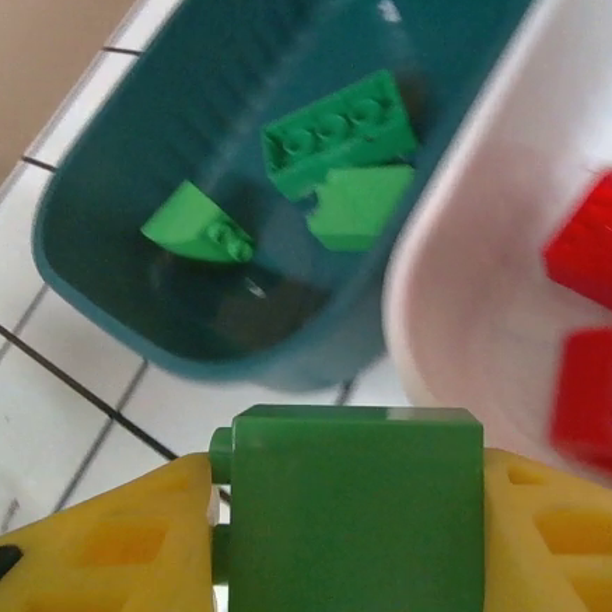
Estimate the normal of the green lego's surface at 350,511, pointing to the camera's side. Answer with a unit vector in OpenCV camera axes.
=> (-0.17, -0.09, -0.98)
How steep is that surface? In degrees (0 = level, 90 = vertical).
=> 24 degrees
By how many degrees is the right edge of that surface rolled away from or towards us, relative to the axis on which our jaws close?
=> 6 degrees towards
